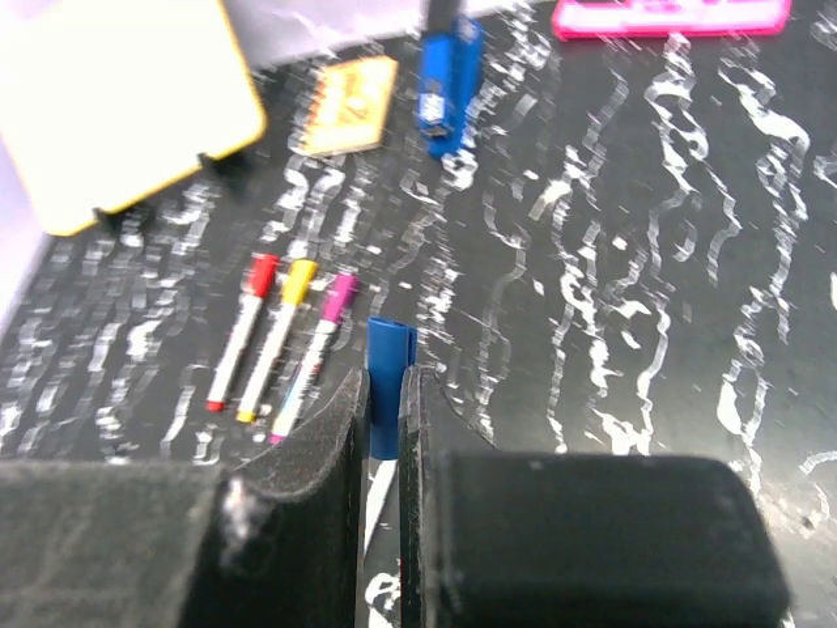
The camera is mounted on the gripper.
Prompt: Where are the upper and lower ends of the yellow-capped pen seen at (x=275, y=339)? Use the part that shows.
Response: (x=307, y=259) and (x=242, y=421)

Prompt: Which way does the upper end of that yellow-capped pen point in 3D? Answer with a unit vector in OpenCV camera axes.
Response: [0.28, -0.90, 0.32]

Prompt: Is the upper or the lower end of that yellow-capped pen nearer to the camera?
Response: Lower

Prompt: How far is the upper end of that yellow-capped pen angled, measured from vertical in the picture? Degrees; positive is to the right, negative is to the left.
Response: 22

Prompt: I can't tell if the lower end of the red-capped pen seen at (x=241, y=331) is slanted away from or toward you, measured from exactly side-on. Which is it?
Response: Toward

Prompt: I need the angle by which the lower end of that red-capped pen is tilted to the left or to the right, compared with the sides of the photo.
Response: Left by 21°

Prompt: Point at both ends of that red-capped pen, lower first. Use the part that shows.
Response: (x=211, y=410) and (x=271, y=254)

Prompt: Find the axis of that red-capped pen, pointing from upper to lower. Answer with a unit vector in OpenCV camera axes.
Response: [-0.25, 0.91, -0.32]

